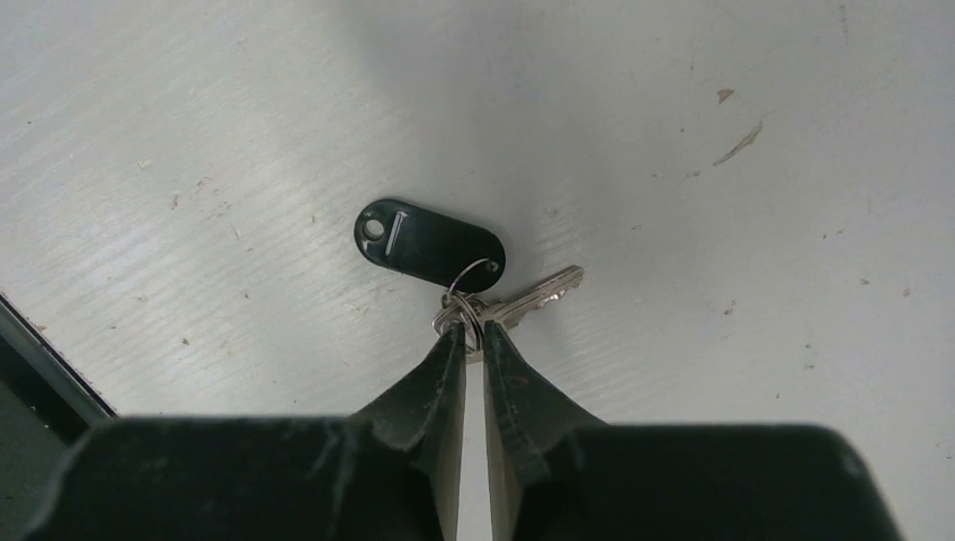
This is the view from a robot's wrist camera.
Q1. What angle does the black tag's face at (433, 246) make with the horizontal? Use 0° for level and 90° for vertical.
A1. 2°

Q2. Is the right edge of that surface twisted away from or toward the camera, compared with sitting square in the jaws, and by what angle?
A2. 2° away from the camera

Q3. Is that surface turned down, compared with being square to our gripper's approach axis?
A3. No

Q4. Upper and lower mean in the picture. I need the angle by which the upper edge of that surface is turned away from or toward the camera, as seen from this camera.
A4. 16° toward the camera

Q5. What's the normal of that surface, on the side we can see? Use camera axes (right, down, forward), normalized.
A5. x=0.03, y=0.32, z=-0.95

